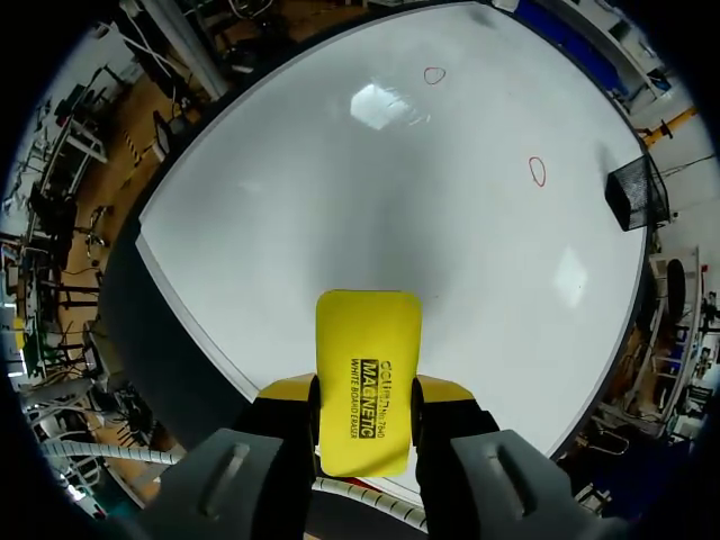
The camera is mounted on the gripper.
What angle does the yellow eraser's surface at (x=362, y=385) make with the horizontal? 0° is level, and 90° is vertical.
3°

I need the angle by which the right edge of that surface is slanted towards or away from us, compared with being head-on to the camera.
2° away from us

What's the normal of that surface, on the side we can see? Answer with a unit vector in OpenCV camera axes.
(0.02, -0.12, -0.99)

